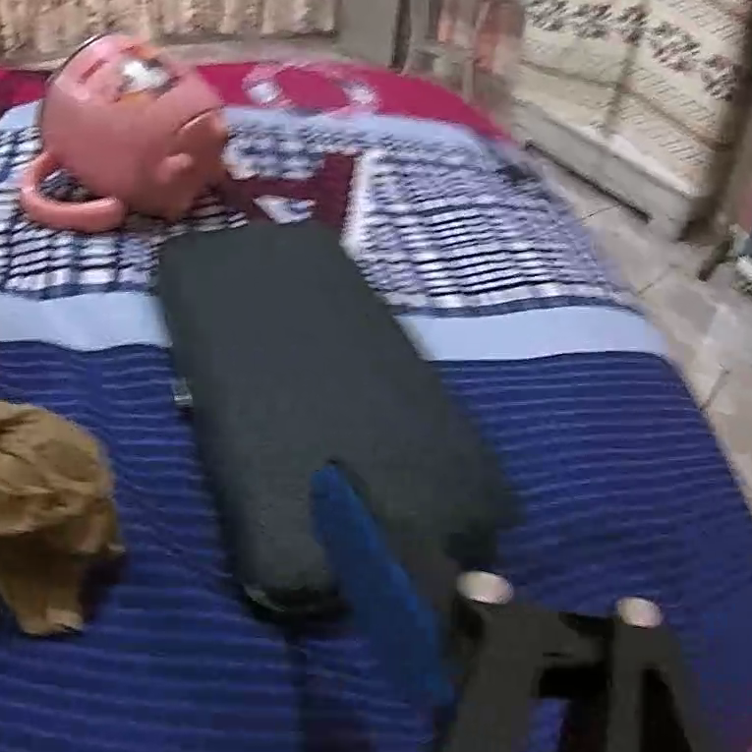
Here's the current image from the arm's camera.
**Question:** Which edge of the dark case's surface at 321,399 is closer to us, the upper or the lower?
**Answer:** Lower.

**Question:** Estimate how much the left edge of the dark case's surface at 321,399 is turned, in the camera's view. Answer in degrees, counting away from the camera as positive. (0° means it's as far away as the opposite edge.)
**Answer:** -11

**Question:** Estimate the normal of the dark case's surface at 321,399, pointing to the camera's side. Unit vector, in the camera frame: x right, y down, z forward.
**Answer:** [0.20, -0.67, -0.71]

